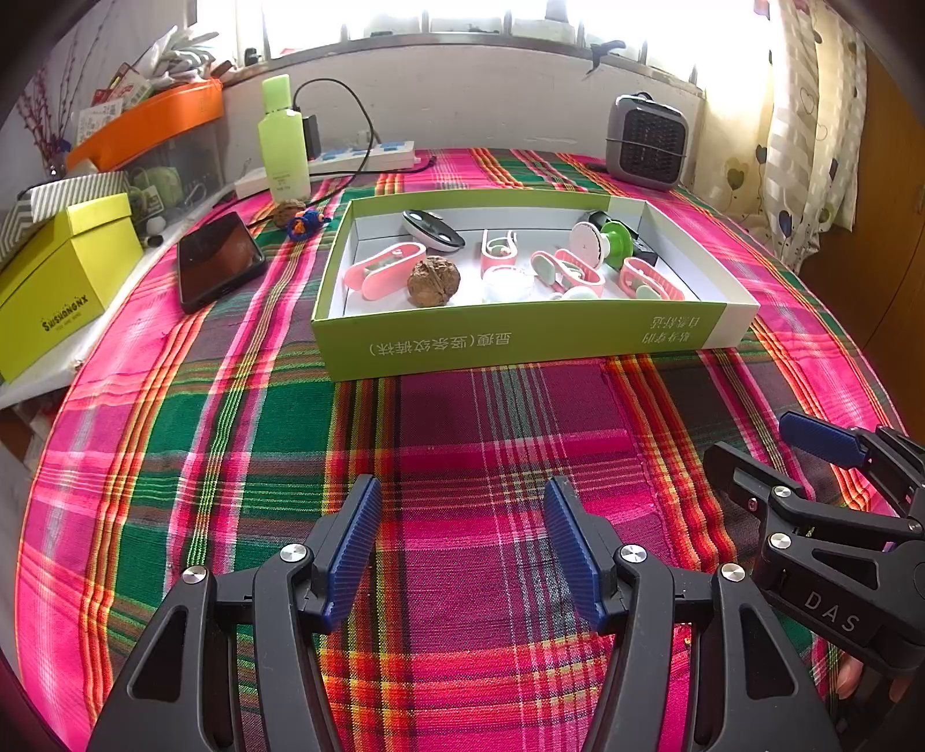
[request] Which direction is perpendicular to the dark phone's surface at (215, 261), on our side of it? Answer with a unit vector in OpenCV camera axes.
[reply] x=0.04, y=-0.63, z=-0.78
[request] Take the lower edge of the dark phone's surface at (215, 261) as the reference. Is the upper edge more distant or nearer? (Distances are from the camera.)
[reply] More distant.
